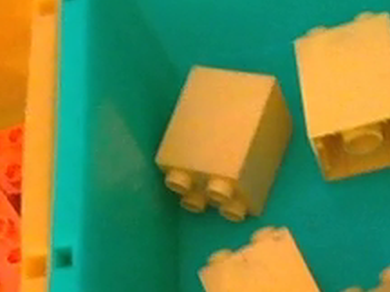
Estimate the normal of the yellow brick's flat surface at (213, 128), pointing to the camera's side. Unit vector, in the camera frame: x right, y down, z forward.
x=-0.31, y=-0.51, z=-0.80
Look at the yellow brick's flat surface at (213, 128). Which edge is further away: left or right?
the left edge
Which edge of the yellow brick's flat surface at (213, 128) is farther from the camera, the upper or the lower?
the upper edge
